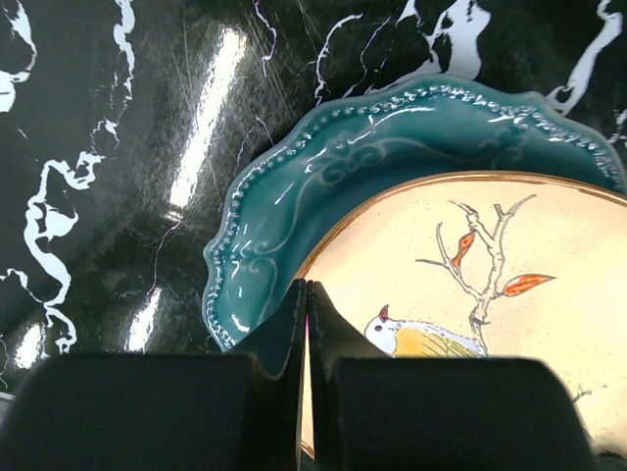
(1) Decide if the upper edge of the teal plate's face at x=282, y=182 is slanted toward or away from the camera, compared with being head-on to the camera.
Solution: toward
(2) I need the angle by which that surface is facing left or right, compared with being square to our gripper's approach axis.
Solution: 8° right
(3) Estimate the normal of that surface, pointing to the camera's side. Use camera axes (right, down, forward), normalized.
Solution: (0.12, 0.51, -0.85)
